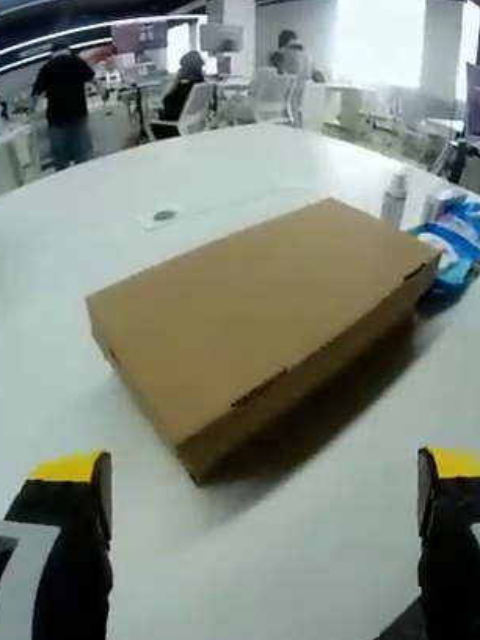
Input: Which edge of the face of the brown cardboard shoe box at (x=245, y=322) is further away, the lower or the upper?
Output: The upper edge
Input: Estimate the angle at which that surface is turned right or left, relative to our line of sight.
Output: 3 degrees left
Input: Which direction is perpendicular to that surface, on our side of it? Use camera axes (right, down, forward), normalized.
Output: [-0.05, -0.71, -0.70]
